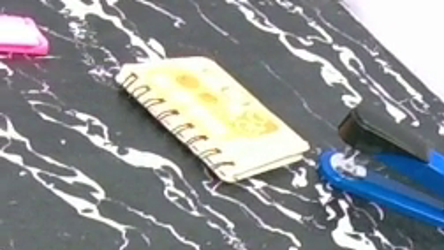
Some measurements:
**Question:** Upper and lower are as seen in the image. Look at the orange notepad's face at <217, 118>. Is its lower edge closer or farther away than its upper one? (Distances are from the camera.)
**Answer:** Closer

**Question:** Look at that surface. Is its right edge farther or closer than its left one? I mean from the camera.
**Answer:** Farther

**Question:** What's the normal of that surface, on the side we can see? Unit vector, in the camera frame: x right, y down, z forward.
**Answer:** x=0.27, y=-0.77, z=-0.58

